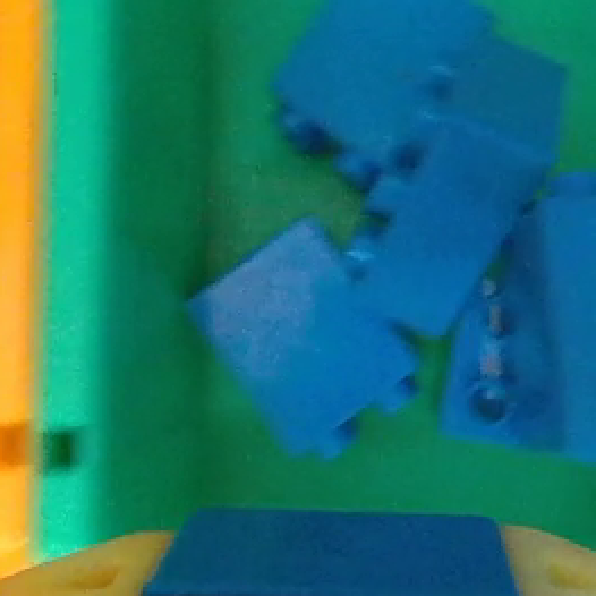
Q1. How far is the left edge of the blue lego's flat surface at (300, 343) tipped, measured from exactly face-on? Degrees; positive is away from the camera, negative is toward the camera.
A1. 8

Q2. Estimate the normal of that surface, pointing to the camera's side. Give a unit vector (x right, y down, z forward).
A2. [-0.13, 0.01, -0.99]

